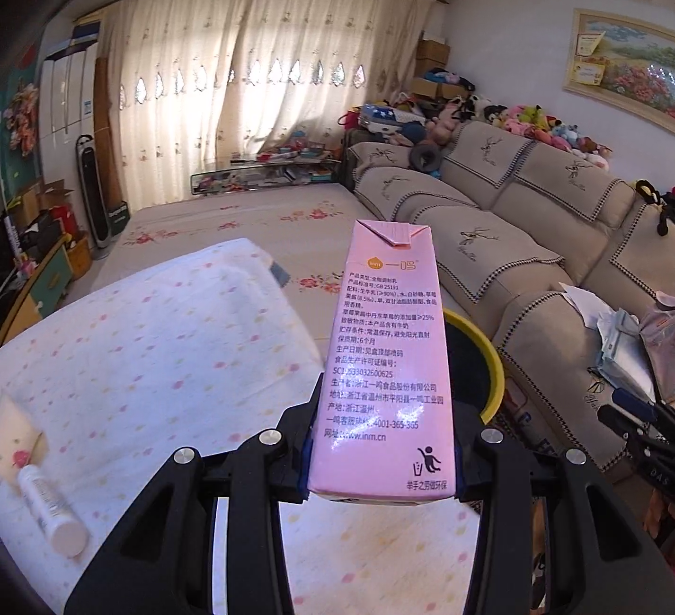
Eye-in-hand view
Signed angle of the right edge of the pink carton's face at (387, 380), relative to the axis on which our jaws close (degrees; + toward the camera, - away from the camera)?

-1

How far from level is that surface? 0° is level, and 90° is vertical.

10°

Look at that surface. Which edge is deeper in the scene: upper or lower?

upper

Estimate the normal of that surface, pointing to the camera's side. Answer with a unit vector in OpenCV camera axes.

x=-0.07, y=-0.66, z=-0.75

